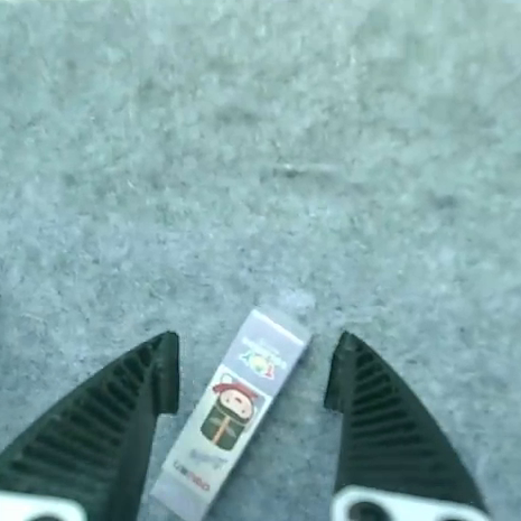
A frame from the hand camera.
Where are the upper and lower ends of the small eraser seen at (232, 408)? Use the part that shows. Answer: (285, 315) and (173, 511)
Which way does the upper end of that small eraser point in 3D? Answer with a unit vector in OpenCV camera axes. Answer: x=0.47, y=-0.86, z=-0.18
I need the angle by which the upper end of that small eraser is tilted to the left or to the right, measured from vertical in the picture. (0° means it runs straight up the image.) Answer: 30 deg to the right
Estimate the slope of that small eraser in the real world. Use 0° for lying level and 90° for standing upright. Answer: 2 deg
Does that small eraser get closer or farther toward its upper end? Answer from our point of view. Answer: closer
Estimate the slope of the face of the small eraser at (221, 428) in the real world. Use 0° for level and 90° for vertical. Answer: 3 deg
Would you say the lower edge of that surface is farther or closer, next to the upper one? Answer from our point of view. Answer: farther
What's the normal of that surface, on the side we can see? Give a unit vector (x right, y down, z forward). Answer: x=-0.20, y=0.11, z=-0.97
